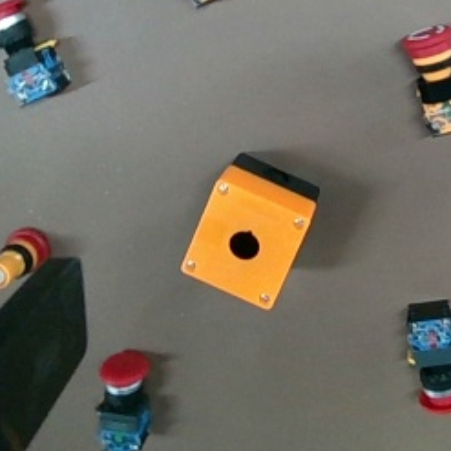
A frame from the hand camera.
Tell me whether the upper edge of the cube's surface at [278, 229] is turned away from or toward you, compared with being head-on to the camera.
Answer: Toward
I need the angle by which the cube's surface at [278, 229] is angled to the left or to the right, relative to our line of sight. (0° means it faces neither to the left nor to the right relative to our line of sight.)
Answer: Left by 11°
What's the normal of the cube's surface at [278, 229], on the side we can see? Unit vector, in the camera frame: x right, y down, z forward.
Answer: [-0.25, 0.39, -0.89]
